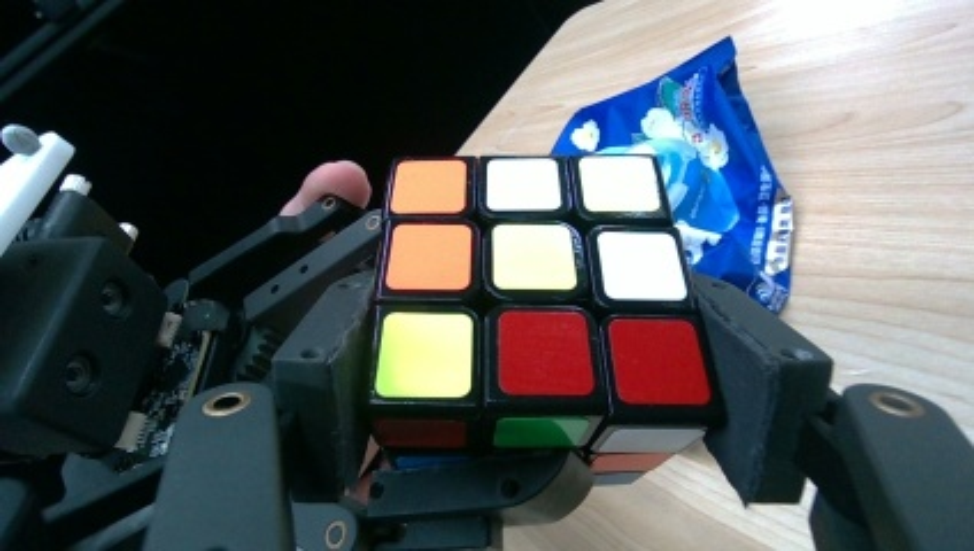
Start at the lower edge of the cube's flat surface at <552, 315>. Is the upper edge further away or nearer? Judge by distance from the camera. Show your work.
Normal (right, down, forward): (0.02, -0.57, -0.82)
Result: further away
